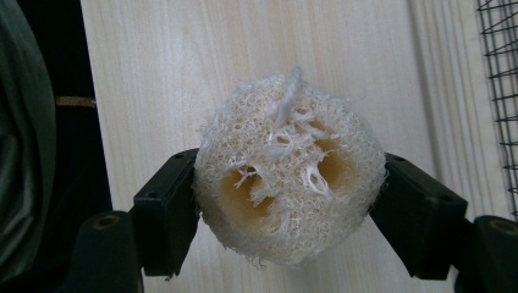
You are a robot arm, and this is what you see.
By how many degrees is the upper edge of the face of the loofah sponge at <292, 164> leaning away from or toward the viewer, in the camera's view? 14 deg toward the viewer
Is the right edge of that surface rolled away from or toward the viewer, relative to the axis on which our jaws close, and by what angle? 0 deg
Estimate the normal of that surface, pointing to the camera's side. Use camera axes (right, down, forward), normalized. x=0.01, y=0.18, z=-0.98
